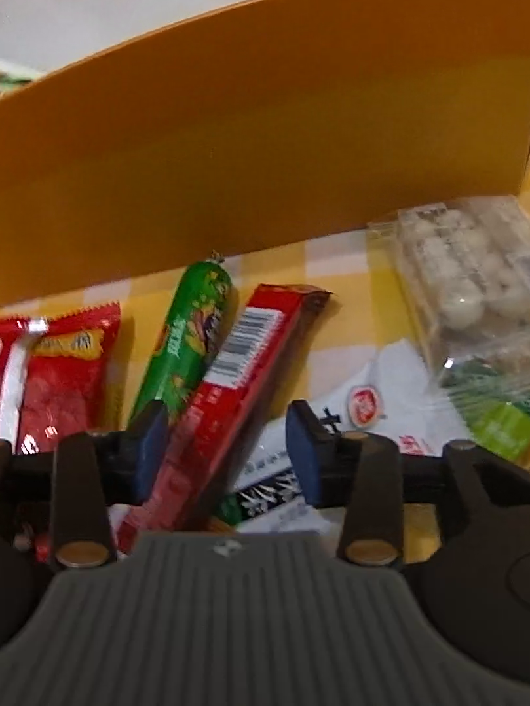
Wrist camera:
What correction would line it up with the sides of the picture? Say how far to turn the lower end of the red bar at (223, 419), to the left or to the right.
turn it right by 29 degrees

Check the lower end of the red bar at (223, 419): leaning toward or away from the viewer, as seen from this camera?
toward

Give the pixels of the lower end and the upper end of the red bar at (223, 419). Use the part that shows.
(144, 560) and (299, 276)

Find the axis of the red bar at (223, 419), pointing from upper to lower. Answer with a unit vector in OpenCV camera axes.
x=-0.42, y=0.81, z=-0.40

